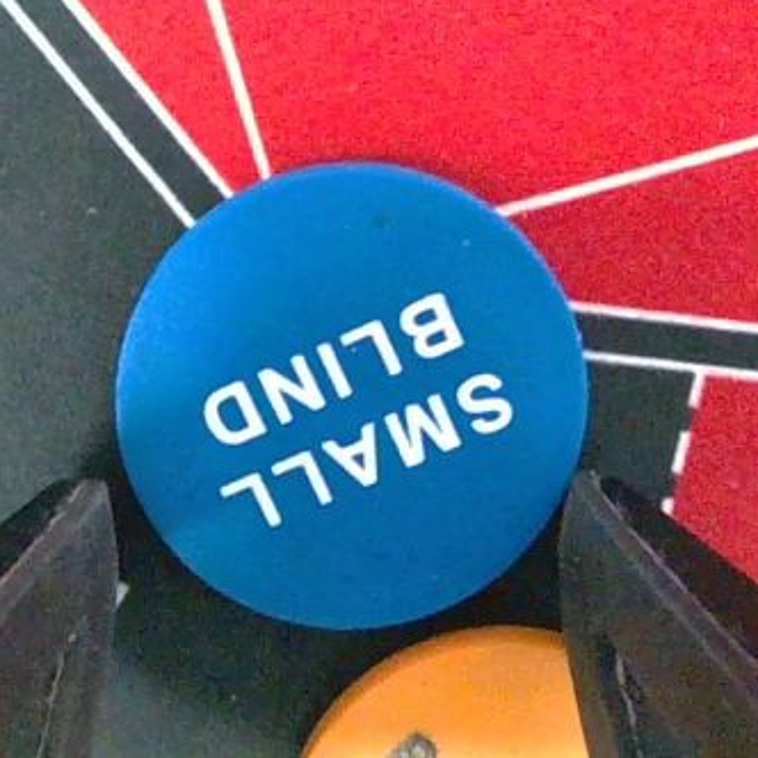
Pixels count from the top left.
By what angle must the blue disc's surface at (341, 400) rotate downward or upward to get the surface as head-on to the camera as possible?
Turn it up by 18°
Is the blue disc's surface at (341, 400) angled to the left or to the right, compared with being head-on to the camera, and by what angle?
Right by 2°
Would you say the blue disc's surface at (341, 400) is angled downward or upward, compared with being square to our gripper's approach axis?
Up
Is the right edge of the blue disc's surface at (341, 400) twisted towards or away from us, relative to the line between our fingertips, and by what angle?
Away by 2°
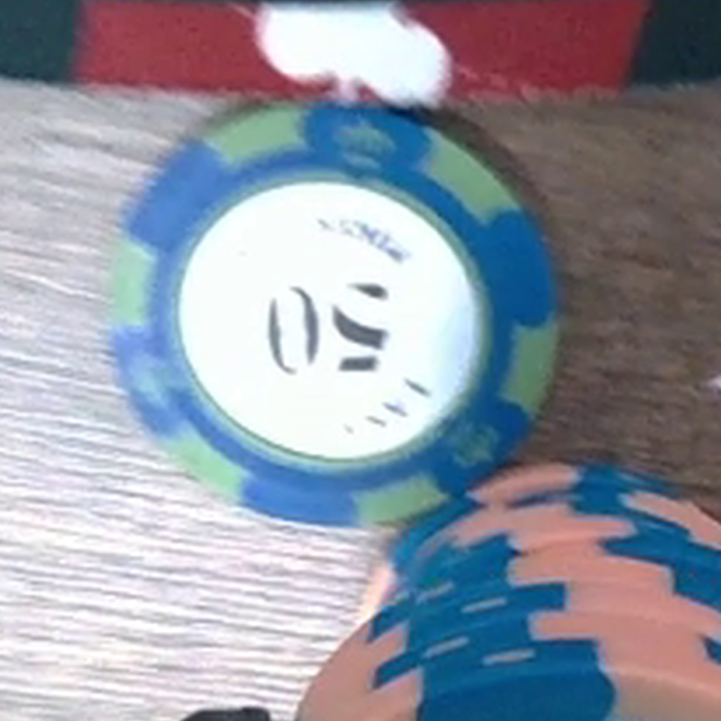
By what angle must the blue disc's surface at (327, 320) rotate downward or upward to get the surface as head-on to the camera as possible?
Turn it up by 20°
